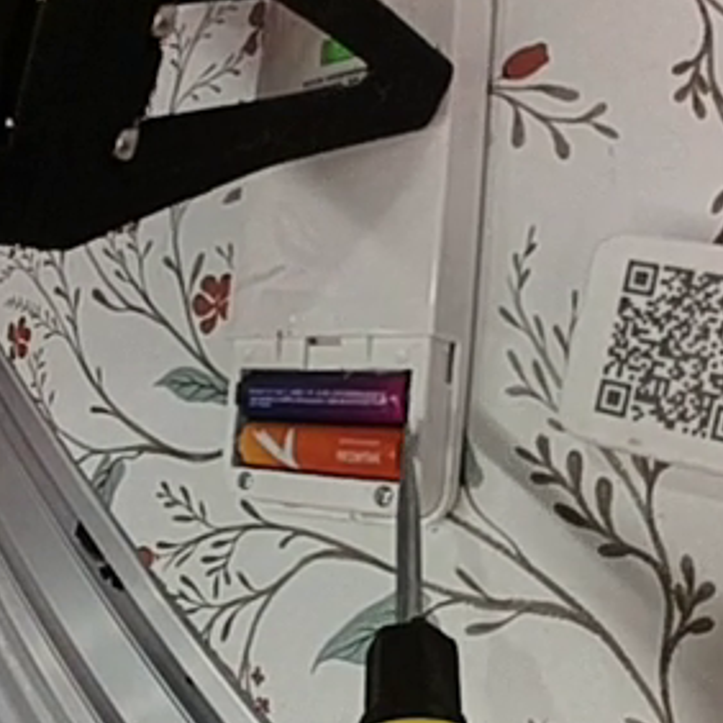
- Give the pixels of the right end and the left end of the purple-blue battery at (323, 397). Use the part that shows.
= (409, 401) and (237, 392)
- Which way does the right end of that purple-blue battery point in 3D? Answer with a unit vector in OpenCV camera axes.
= [0.84, 0.02, -0.55]
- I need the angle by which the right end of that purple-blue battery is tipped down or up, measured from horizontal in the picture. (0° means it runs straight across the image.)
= 3 deg down
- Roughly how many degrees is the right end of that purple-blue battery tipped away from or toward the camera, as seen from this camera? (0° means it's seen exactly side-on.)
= 36 deg toward the camera
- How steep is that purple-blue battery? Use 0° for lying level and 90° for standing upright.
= 3 deg
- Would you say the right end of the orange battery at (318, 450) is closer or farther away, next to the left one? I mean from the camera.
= closer
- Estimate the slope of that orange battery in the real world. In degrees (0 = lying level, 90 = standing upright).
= 4 deg
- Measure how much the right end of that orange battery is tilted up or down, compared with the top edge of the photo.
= 6 deg down
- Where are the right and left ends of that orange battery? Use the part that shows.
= (400, 458) and (237, 442)
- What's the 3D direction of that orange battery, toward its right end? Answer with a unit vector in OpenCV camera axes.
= [0.85, 0.03, -0.52]
